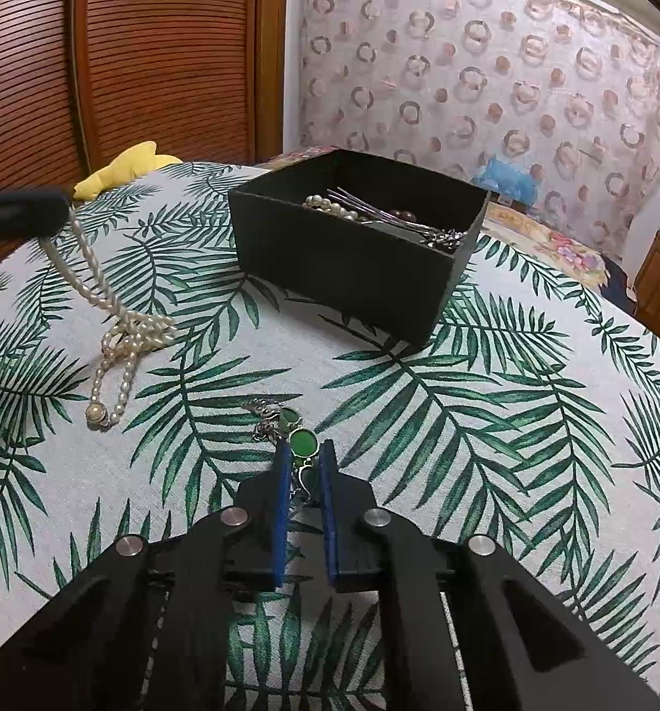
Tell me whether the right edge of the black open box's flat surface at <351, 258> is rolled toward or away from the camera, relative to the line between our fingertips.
toward
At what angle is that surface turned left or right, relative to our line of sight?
32 deg left
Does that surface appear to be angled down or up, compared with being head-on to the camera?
down
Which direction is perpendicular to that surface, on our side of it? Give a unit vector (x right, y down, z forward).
[-0.52, 0.64, -0.57]
